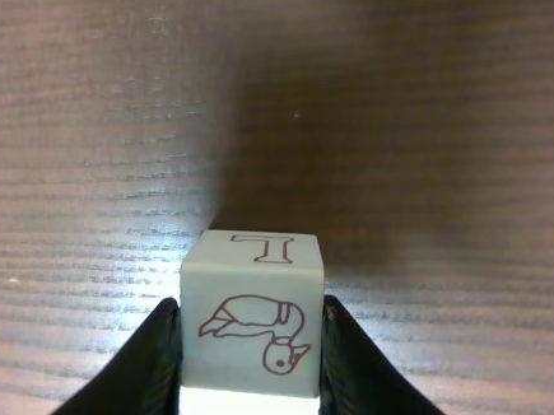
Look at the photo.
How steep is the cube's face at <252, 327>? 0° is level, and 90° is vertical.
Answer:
2°
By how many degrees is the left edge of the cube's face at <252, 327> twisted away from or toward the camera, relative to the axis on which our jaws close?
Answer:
away from the camera by 6°
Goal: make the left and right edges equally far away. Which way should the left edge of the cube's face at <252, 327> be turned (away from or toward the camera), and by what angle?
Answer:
turn it toward the camera by 5°
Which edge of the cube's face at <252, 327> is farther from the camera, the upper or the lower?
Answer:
the lower edge
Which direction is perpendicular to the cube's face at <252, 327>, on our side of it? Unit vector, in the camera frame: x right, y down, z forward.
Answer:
[-0.02, 0.17, -0.99]
